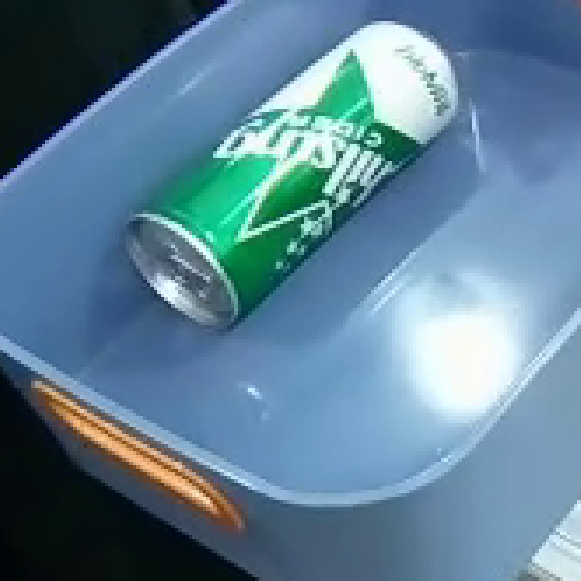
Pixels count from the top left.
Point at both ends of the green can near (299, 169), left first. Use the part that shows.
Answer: (159, 292) and (445, 53)
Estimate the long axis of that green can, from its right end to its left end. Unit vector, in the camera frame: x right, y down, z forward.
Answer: (-0.66, 0.63, -0.41)
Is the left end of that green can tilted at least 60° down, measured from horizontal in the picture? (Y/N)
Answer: N
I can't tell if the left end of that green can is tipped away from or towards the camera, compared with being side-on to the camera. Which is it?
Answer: towards the camera
